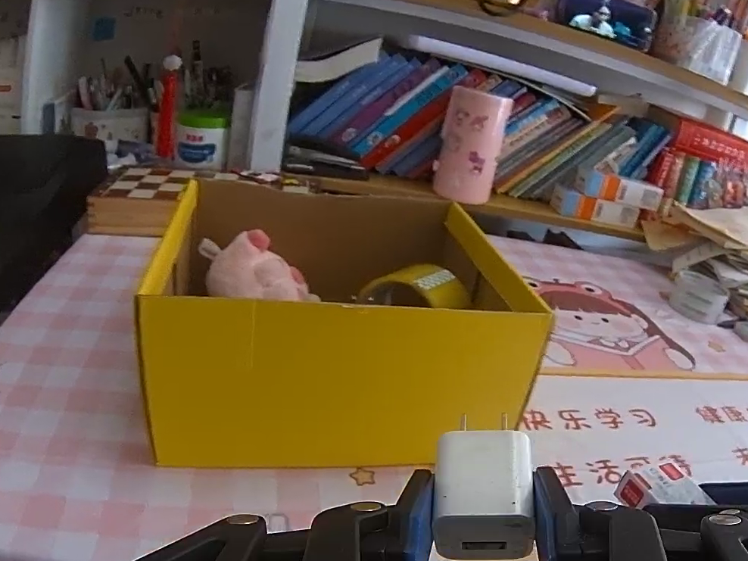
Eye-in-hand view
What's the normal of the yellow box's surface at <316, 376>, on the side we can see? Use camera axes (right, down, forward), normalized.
x=0.16, y=0.44, z=-0.88
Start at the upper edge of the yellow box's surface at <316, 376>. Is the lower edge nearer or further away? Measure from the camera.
Further away
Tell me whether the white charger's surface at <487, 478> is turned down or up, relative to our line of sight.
Up
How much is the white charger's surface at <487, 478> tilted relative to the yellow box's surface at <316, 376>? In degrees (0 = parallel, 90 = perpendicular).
85 degrees
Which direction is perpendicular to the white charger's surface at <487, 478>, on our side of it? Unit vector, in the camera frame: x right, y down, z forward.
x=-0.16, y=-0.83, z=-0.54
